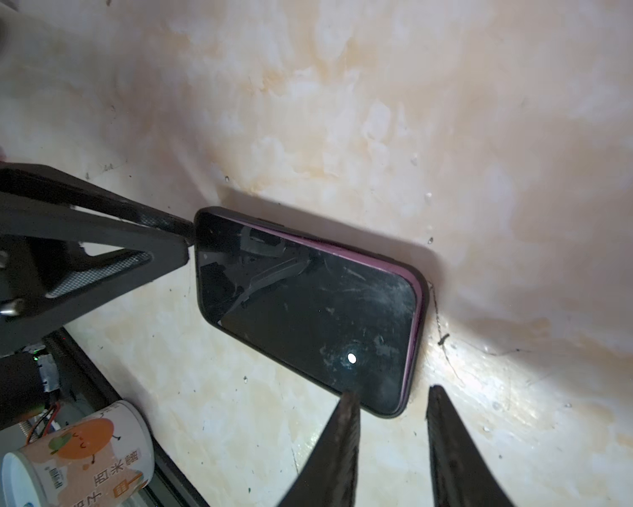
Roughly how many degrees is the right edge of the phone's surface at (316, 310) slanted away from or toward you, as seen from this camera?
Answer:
toward me by 40°
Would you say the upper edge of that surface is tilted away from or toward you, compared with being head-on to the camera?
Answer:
toward me
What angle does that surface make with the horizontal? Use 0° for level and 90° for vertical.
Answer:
3°
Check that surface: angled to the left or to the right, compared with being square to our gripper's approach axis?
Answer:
to the left
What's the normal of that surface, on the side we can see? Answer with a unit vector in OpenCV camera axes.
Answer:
(-0.62, 0.17, -0.77)
